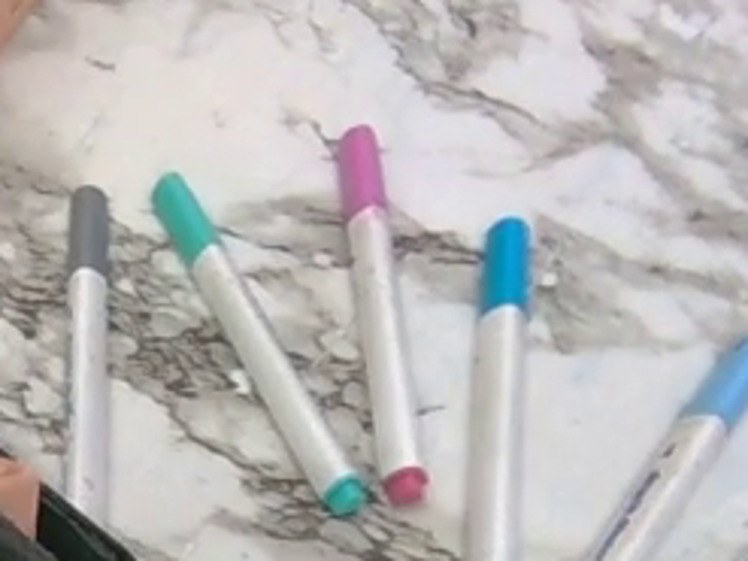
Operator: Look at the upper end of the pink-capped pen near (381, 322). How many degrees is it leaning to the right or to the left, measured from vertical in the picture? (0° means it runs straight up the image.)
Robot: 8° to the left.
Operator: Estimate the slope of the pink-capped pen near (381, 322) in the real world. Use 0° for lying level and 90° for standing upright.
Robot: 0°.
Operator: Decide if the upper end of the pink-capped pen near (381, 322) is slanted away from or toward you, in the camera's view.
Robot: Away from me.
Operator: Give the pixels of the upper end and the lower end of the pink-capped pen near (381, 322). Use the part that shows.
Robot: (353, 127) and (406, 505)
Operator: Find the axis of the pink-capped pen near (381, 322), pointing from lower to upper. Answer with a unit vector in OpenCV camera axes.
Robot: x=-0.15, y=-0.84, z=0.52
